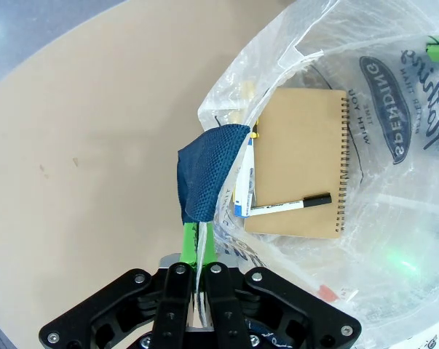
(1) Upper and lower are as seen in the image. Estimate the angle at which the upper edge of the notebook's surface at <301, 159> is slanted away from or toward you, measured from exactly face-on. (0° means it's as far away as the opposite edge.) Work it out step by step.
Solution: Normal (right, down, forward): (-0.04, 0.06, -1.00)
Result: 0°
